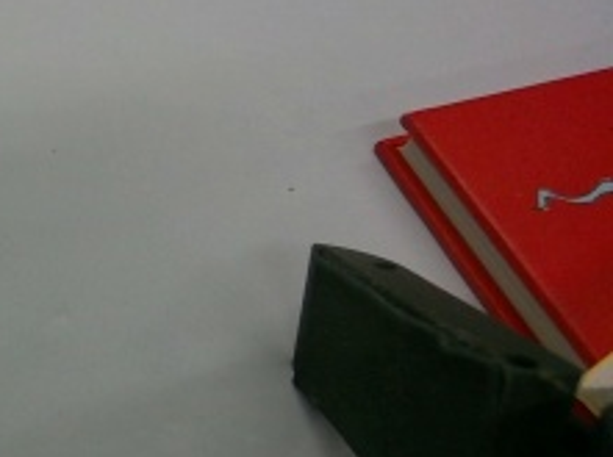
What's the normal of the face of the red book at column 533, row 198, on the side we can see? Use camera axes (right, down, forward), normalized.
[0.33, -0.52, -0.79]
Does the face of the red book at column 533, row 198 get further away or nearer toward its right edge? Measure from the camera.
further away
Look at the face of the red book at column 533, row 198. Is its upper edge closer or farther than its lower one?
farther
